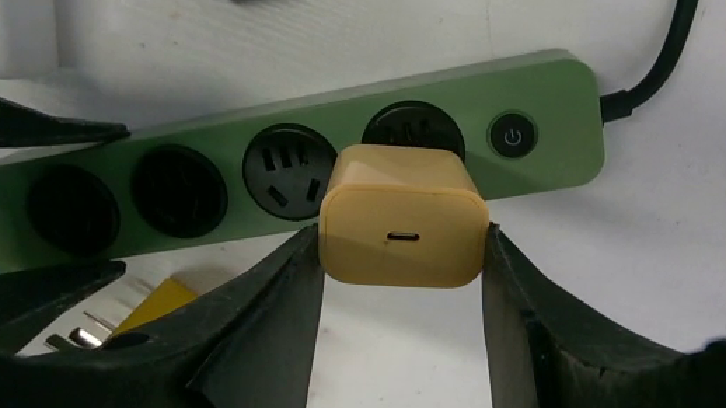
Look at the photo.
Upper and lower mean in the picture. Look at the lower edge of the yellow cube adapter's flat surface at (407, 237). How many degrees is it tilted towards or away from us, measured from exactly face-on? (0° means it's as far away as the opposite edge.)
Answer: 25 degrees away
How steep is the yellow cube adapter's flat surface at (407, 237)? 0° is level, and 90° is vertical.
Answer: 5 degrees
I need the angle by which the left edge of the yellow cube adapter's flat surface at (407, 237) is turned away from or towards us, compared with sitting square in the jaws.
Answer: 2 degrees towards
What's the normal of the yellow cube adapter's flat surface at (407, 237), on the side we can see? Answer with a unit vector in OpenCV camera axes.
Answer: [-0.07, 0.37, -0.93]
